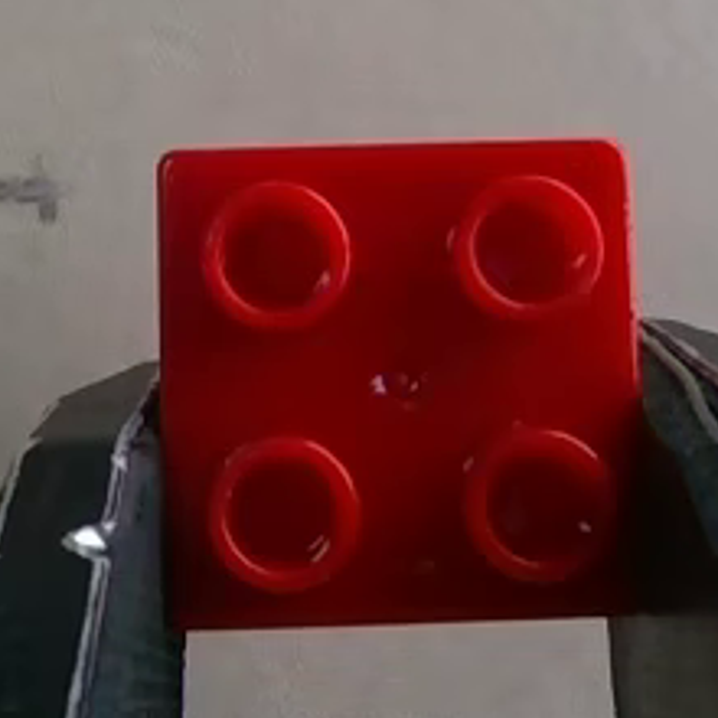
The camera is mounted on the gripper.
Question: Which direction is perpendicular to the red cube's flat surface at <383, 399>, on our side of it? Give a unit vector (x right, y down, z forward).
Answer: x=0.05, y=0.04, z=-1.00

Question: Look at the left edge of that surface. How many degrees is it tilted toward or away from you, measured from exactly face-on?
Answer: 4 deg toward me.

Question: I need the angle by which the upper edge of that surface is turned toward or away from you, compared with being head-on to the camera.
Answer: 4 deg toward me.

